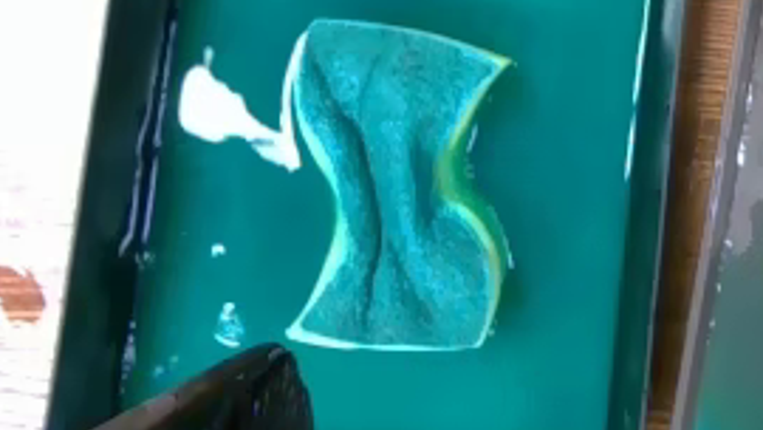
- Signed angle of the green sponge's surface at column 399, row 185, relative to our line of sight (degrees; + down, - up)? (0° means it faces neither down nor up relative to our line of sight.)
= 5
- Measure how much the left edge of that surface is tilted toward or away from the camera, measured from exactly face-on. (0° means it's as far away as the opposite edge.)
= away from the camera by 7°
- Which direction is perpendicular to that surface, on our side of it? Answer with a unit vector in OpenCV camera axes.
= [-0.13, 0.12, -0.98]
